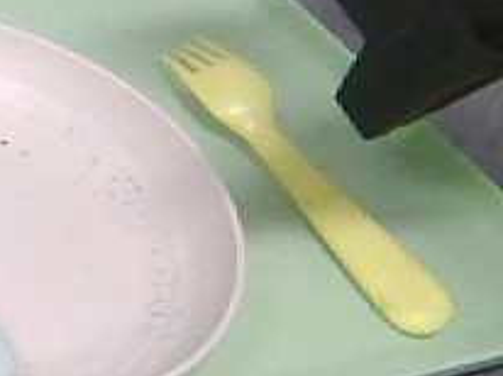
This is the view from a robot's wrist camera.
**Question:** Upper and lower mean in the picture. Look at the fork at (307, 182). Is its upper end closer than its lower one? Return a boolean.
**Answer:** false

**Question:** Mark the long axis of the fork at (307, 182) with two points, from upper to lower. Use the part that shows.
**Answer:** (185, 39) and (436, 332)

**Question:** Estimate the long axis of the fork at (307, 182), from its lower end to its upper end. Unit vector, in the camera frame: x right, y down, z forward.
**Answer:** [-0.51, -0.67, 0.55]

